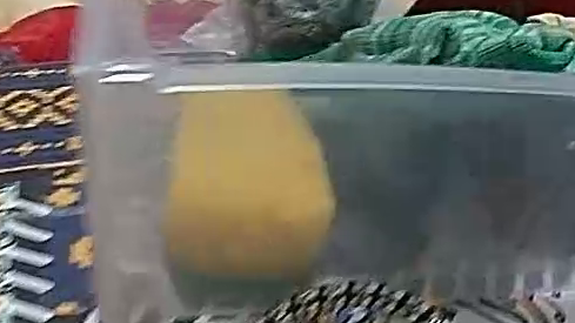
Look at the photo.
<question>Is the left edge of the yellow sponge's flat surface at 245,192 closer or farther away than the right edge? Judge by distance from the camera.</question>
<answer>closer</answer>
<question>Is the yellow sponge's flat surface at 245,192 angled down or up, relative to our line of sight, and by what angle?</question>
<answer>down by 45°</answer>
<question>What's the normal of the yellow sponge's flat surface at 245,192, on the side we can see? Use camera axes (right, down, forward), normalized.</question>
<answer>(0.21, 0.66, -0.72)</answer>
